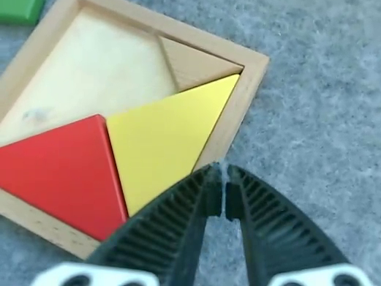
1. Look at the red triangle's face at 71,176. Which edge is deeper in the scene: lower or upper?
upper
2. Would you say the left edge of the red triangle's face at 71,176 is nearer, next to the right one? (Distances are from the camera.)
nope
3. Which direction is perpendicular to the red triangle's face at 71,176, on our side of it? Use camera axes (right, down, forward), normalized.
x=-0.17, y=-0.21, z=-0.96
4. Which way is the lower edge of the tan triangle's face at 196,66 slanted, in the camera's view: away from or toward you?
toward
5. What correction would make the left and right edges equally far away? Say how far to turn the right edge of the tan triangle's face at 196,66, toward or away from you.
turn it away from me by 9 degrees
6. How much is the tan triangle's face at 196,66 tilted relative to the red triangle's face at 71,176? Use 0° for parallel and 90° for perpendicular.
2 degrees
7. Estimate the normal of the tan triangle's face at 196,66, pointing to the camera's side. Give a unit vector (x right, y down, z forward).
x=-0.15, y=-0.24, z=-0.96
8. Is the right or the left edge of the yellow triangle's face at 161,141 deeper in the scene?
left
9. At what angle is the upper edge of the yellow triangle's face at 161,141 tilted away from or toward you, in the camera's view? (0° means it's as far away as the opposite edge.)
away by 14 degrees
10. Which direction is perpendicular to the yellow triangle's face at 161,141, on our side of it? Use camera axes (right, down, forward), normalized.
x=-0.15, y=-0.22, z=-0.96
